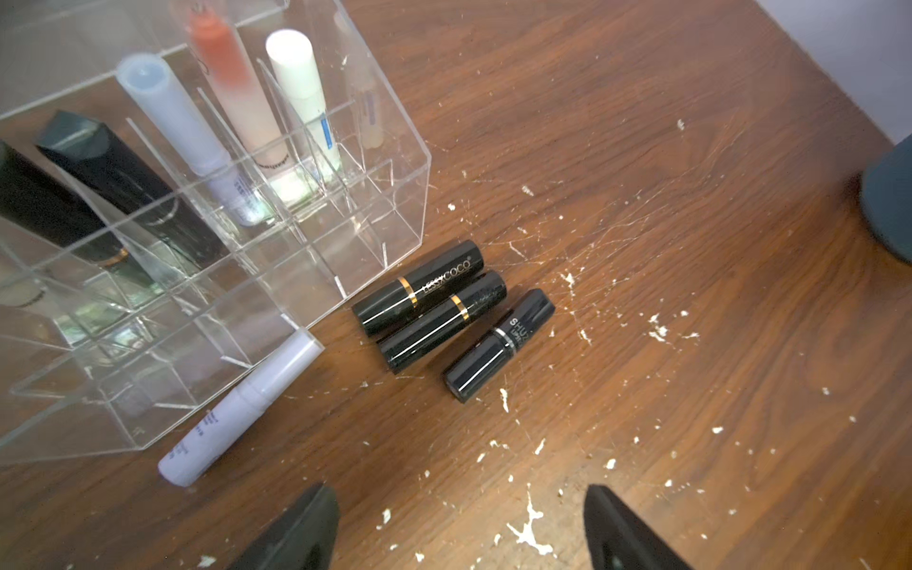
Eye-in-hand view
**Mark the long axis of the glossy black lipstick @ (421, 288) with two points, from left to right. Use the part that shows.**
(360, 324) and (481, 253)

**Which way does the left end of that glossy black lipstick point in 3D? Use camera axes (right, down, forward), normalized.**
[-0.81, 0.46, -0.35]

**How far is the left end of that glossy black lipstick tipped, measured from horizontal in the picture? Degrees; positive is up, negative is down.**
-31

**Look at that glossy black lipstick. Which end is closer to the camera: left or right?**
the left end

